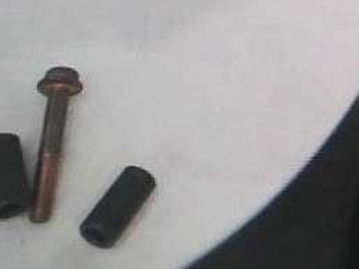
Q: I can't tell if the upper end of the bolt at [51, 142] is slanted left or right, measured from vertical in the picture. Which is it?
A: Right.
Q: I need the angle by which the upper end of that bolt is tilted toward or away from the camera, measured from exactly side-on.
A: Away by 23°.
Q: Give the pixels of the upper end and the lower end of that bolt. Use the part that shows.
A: [64, 67] and [39, 222]
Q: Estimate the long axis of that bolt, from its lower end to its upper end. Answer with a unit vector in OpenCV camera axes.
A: x=0.00, y=-0.92, z=0.39
